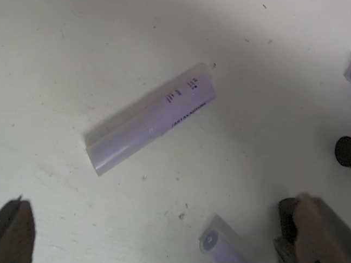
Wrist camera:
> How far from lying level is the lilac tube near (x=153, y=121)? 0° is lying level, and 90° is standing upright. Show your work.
Ends: right (x=210, y=80); left (x=92, y=164)
Axis, left to right (right, down, forward): (0.82, -0.55, 0.14)
Up: (0.35, 0.23, -0.91)
Result: 2°
